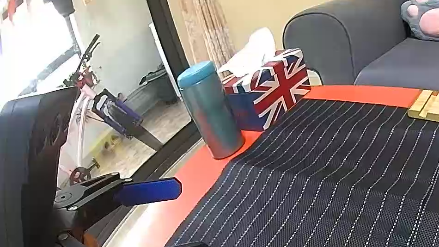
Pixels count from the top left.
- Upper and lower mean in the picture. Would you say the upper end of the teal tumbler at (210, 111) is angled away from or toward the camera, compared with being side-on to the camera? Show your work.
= Ends: upper (194, 65); lower (228, 156)
Axis, lower to upper (right, down, forward): [-0.36, -0.85, -0.38]
Result: toward
